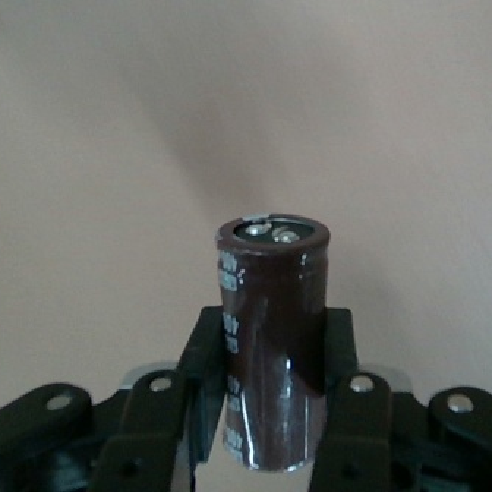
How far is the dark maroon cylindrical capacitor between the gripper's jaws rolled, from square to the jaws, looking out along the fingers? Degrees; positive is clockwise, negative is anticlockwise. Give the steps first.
Ends: lower (281, 471); upper (265, 214)
Axis, upper to lower (right, down, forward): (0.07, 0.94, 0.33)
Fingers: (0.11, -0.26, 0.96)
Result: -1

